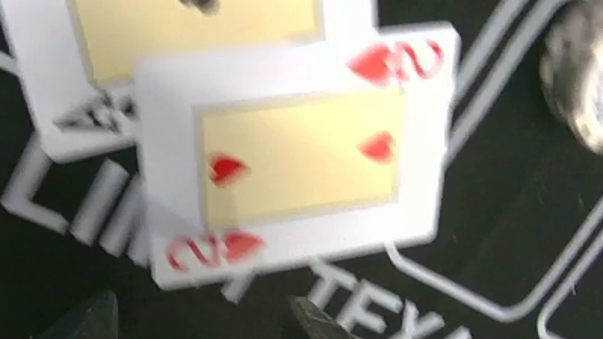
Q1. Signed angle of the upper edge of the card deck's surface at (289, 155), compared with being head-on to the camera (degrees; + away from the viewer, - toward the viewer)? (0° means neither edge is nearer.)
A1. -19

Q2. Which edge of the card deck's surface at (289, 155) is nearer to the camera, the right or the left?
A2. the left edge

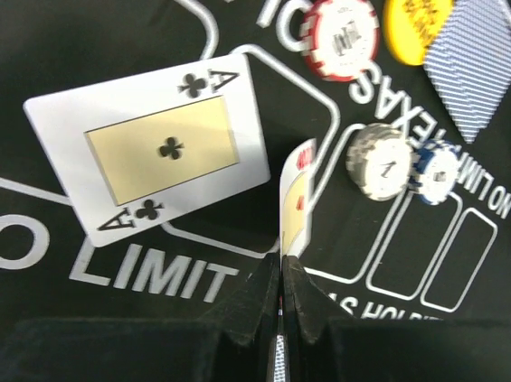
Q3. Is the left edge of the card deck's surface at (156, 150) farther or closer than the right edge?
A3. closer

